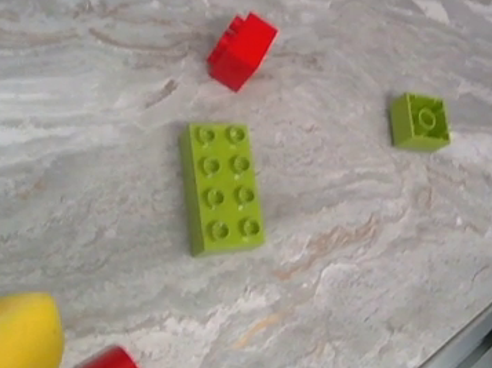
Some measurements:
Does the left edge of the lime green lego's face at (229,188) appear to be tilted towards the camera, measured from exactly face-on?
Yes.
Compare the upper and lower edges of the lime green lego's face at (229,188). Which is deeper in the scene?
The upper edge.
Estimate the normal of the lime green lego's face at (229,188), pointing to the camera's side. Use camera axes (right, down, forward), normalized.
[0.32, -0.28, -0.91]
